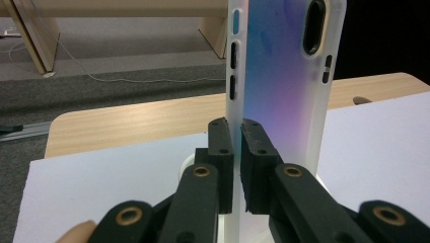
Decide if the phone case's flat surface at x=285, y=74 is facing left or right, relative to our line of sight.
right
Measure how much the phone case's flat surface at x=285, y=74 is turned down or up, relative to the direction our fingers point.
0°
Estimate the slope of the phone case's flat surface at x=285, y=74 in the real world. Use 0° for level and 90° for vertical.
63°
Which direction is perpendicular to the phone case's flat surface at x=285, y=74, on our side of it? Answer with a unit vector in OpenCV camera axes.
x=0.22, y=0.30, z=-0.93
